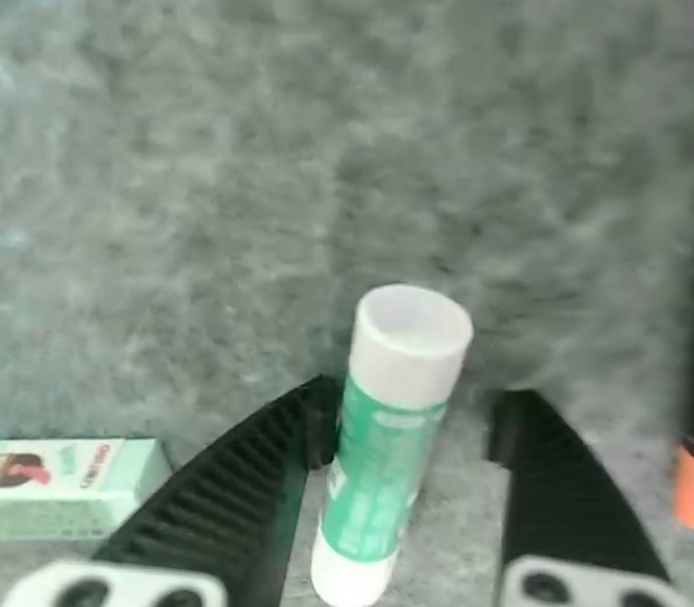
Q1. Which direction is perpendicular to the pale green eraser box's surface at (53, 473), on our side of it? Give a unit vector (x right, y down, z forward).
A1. [-0.06, -0.82, -0.57]

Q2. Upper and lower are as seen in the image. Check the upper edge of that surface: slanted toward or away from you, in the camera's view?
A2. away

